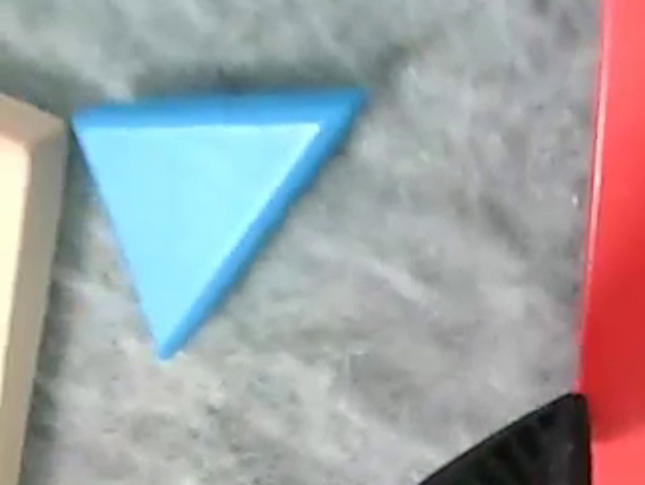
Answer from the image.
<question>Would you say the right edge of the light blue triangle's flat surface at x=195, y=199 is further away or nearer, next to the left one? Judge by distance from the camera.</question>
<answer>Nearer.</answer>
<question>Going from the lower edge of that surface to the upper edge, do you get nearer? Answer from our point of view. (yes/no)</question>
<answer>Yes.</answer>
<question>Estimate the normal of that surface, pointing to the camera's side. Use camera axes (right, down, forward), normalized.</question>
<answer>[-0.37, 0.44, -0.82]</answer>
